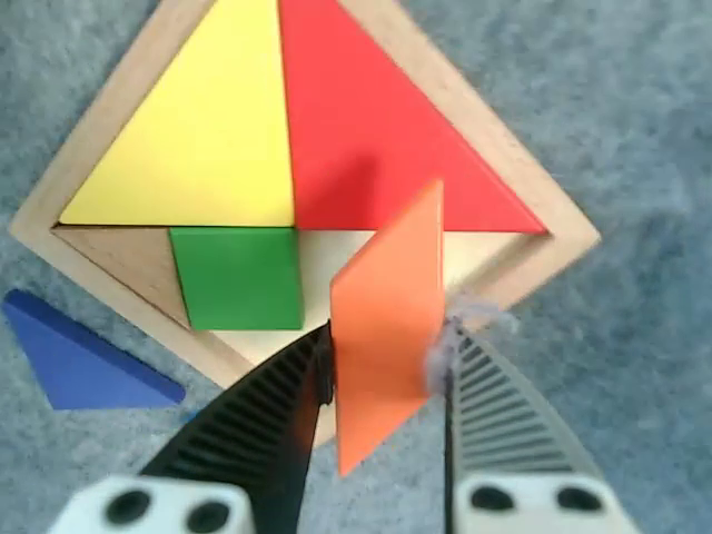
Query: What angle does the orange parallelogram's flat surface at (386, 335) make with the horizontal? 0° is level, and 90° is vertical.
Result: 7°
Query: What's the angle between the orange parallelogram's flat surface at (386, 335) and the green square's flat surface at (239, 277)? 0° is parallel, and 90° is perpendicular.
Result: 7°
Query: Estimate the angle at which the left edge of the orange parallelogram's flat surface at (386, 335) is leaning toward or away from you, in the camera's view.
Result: away by 5°
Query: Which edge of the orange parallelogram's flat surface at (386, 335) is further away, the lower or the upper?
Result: lower
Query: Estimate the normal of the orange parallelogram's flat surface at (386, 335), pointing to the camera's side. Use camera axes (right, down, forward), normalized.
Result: (-0.12, 0.35, -0.93)
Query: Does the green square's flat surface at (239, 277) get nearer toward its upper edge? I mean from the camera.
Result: yep
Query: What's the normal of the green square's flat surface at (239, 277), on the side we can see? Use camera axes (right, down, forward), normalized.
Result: (-0.06, 0.44, -0.90)
